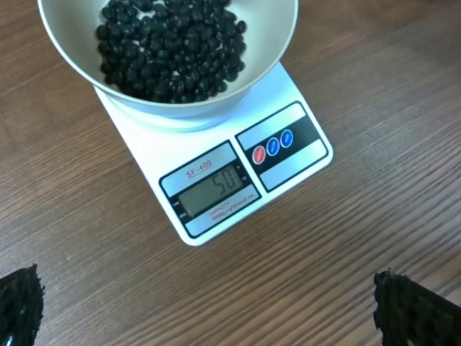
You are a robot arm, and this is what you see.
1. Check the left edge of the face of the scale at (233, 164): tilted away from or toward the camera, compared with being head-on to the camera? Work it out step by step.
Normal (right, down, forward): [0.22, -0.09, -0.97]
Result: Toward.
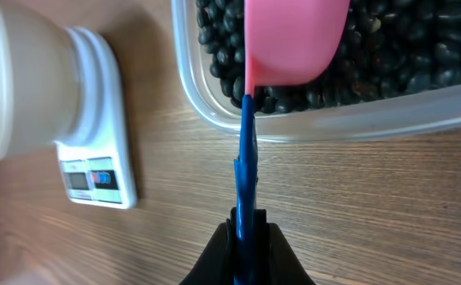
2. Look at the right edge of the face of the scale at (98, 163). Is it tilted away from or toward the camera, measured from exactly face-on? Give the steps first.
Normal (right, down, forward): [-0.60, 0.18, -0.78]
Result: Toward.
